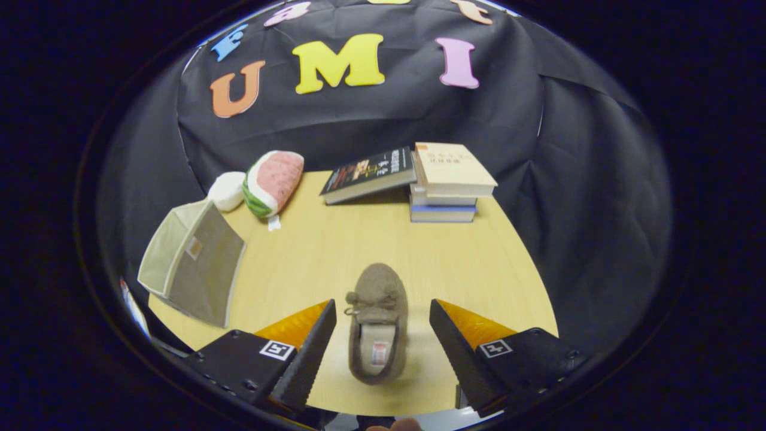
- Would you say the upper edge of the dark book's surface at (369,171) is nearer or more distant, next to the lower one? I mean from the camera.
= More distant.
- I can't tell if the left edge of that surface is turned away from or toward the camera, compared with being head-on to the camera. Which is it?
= Away from the camera.
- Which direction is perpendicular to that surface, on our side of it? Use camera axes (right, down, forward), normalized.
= x=-0.39, y=-0.67, z=-0.63
